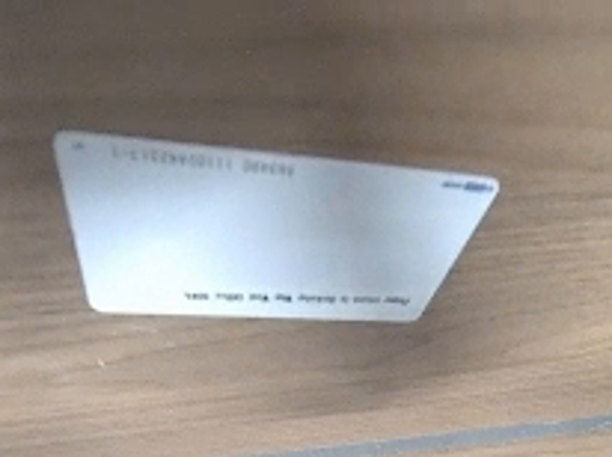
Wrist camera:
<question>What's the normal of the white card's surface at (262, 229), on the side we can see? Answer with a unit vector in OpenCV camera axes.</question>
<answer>(0.10, 0.83, -0.55)</answer>
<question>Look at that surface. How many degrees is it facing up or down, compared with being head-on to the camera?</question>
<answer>56 deg down</answer>
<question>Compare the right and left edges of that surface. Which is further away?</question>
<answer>The right edge</answer>
